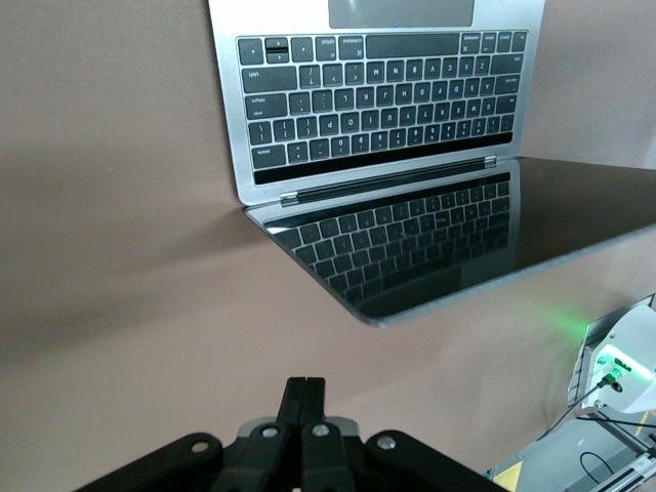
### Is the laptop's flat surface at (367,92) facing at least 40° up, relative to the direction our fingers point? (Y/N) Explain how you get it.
Normal (right, down, forward): (0.42, 0.37, -0.83)
Fingers: (0.01, -0.08, 1.00)
Result: N

